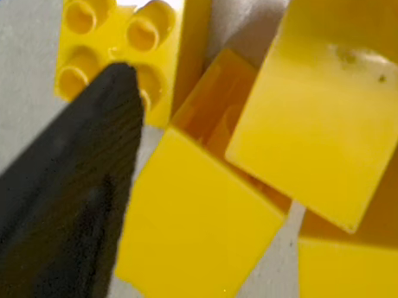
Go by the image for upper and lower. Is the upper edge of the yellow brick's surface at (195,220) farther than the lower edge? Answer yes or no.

No.

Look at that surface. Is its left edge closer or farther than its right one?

Farther.

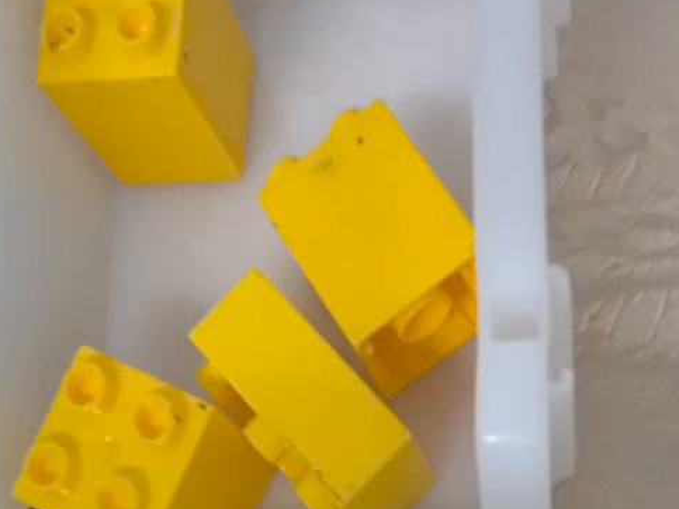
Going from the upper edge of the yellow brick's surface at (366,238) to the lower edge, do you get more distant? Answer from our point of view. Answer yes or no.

No.

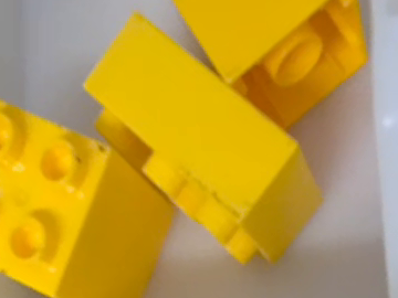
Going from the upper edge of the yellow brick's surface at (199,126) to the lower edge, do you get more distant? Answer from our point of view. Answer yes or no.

No.

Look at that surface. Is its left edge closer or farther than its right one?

Farther.

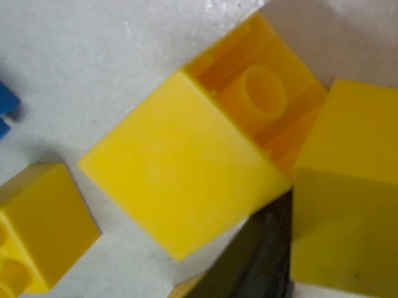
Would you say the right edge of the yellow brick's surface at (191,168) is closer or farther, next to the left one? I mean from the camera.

Closer.

